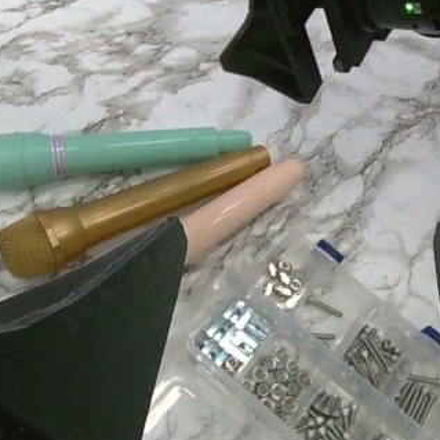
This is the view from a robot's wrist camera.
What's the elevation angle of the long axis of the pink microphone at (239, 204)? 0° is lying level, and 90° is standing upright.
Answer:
3 deg
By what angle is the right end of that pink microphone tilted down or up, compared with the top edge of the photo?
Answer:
33 deg up
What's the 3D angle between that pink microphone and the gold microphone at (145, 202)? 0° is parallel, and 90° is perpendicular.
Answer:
8 deg
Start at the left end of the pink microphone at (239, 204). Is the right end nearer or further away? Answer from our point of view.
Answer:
further away
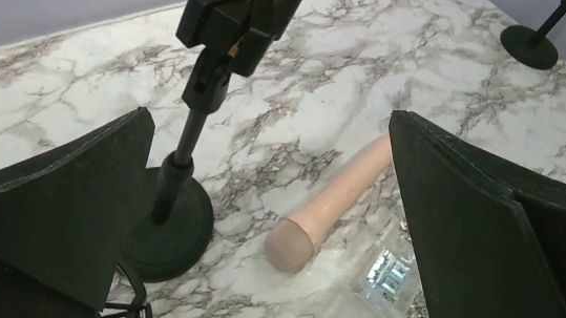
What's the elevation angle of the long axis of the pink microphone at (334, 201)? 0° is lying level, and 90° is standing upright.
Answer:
7 deg
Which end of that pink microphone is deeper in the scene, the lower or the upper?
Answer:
upper
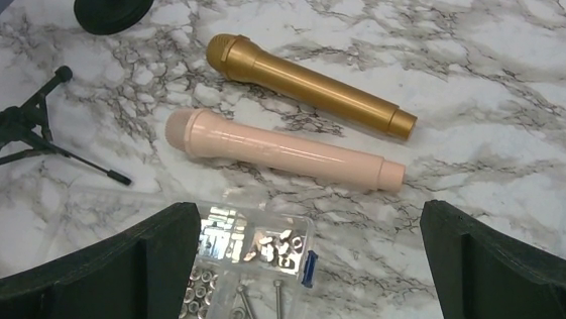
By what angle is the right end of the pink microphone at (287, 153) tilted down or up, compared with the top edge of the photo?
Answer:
13 deg down
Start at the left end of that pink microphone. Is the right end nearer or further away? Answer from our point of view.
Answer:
nearer
